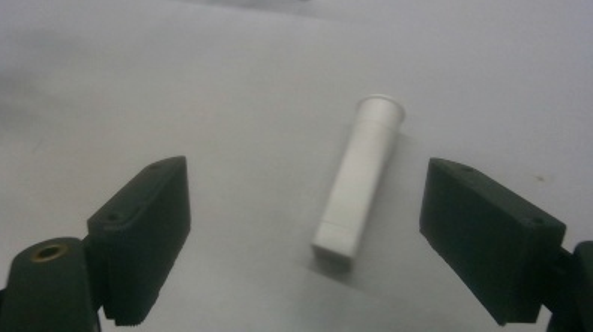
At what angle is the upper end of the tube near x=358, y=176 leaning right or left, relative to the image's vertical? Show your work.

Ends: upper x=385, y=96; lower x=330, y=254
Result: right by 19 degrees

